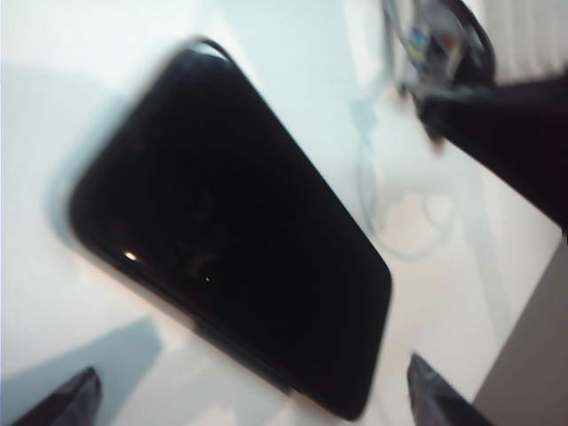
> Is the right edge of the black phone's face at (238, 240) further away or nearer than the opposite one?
further away
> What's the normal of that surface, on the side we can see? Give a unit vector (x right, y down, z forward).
x=0.77, y=-0.05, z=-0.63
